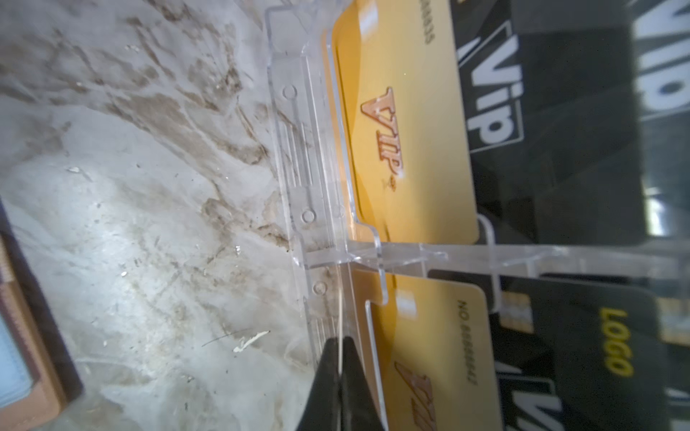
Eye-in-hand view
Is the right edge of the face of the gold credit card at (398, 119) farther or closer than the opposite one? Closer.
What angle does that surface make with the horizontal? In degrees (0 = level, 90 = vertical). 55°.
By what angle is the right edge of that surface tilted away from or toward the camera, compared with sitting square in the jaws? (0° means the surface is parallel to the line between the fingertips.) 43° toward.
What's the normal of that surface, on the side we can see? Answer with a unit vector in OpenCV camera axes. x=-0.67, y=0.11, z=-0.73
